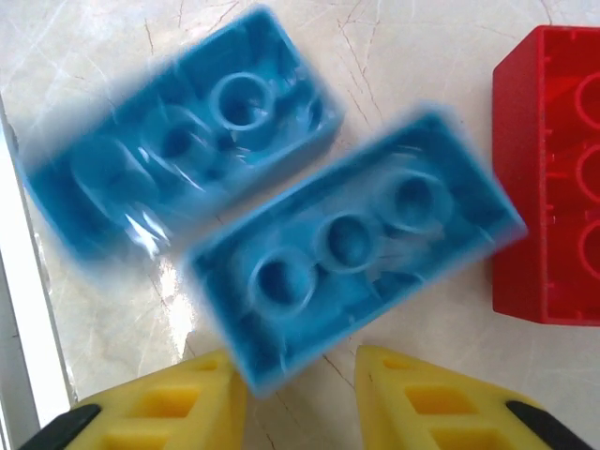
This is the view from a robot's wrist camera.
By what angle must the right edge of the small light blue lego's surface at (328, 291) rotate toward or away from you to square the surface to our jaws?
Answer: Turn it 1° away from me
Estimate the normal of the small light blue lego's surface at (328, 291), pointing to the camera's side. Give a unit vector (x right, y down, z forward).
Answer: x=-0.02, y=-0.12, z=-0.99
